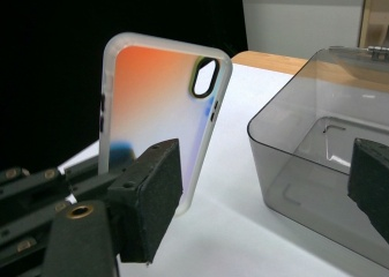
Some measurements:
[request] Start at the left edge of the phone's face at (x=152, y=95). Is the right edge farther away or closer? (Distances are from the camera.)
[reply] farther away
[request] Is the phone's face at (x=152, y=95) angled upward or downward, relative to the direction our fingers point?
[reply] down
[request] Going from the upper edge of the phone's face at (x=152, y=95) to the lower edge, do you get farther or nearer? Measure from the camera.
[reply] farther
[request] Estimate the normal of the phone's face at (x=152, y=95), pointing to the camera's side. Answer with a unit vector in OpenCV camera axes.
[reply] [0.49, 0.50, -0.71]
